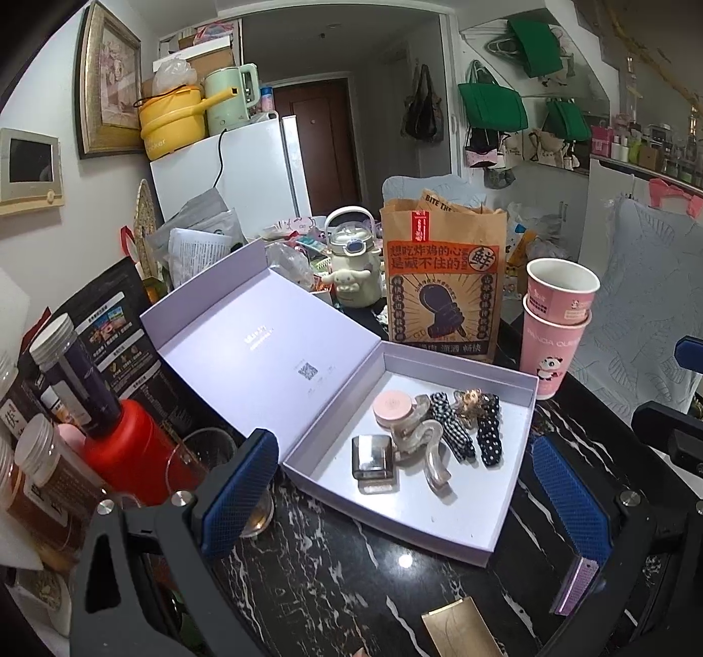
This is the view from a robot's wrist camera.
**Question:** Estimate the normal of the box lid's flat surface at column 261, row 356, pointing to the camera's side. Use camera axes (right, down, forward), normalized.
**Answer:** x=0.18, y=-0.65, z=-0.74

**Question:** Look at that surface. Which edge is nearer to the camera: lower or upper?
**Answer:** lower

